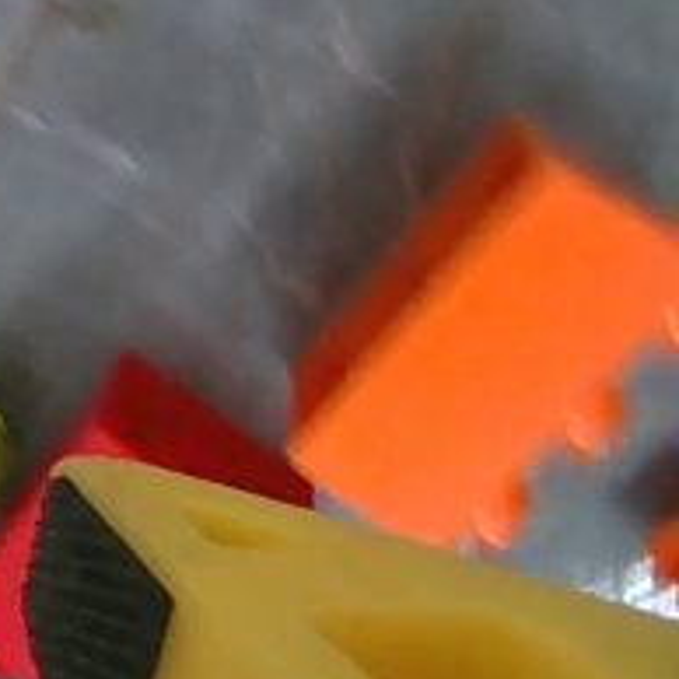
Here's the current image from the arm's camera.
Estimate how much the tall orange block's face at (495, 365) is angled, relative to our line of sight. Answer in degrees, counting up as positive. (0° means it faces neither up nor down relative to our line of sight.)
-19
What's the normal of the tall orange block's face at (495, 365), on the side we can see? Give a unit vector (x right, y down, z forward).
[0.00, 0.31, -0.95]
